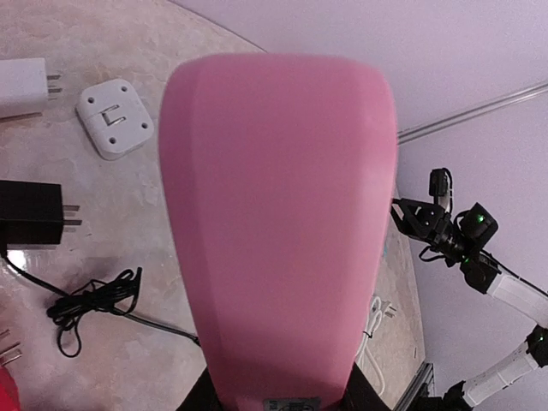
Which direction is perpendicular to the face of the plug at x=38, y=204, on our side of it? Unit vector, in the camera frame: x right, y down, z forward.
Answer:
[0.68, -0.55, -0.48]
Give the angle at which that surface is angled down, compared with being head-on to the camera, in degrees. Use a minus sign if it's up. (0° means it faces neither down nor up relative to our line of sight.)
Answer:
-34
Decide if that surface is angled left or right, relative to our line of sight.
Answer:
right
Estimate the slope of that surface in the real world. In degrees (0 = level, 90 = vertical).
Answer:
19 degrees
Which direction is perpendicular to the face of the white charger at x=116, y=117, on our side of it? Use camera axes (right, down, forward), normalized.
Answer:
[0.74, -0.24, -0.62]
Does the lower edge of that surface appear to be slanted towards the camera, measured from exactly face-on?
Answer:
yes
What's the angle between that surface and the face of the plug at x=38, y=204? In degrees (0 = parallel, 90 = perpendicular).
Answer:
20 degrees
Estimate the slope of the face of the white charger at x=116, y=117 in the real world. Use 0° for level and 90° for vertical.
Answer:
1 degree
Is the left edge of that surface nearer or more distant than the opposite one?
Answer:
nearer
